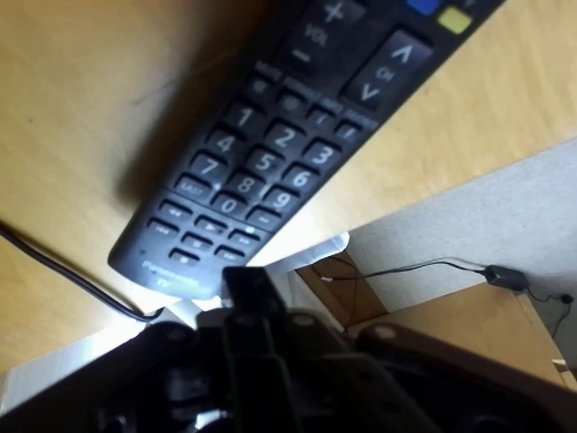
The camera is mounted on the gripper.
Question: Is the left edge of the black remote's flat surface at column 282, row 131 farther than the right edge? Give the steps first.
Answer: Normal (right, down, forward): x=0.12, y=0.66, z=-0.74
Result: nope

